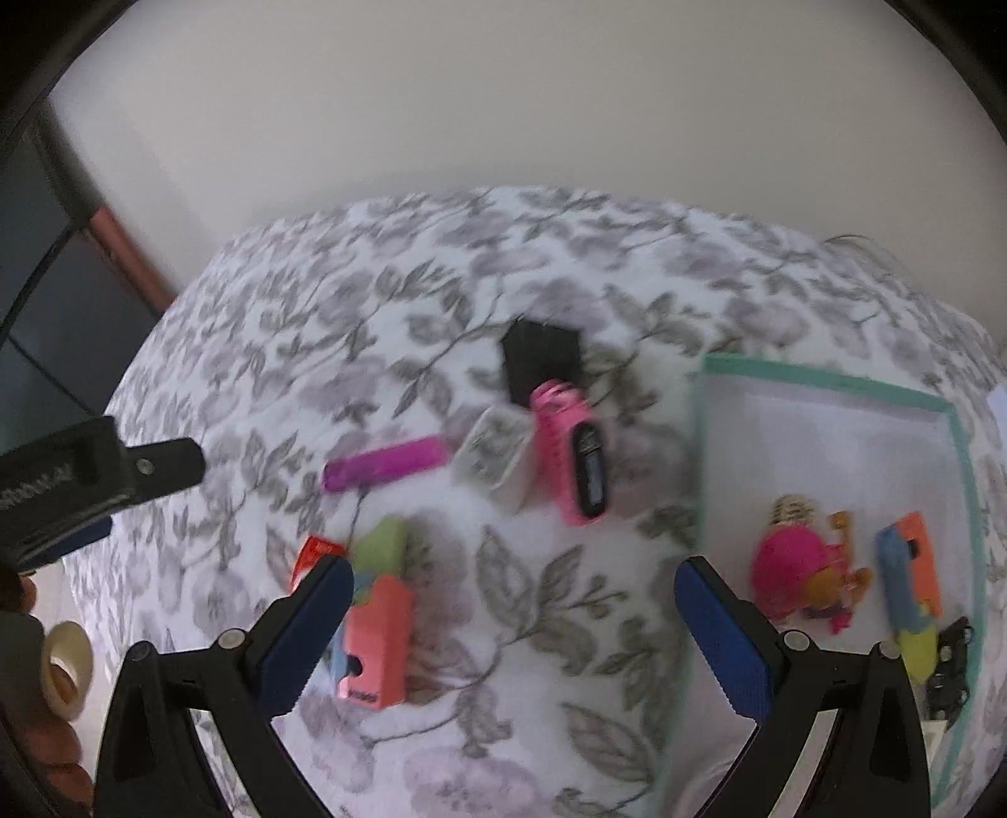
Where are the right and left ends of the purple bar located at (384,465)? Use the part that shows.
(448,448) and (321,482)
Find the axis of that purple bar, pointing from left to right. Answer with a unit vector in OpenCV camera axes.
[0.97, -0.25, -0.05]
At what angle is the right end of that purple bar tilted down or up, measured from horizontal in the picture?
up by 15°
